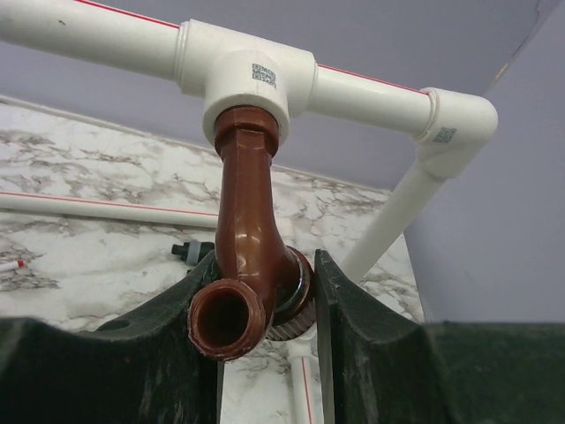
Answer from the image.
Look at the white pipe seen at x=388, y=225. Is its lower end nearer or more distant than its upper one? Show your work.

Ends: lower x=347, y=277; upper x=430, y=170
Axis, upper to lower (right, down, forward): x=-0.26, y=0.64, z=0.72
Result: more distant

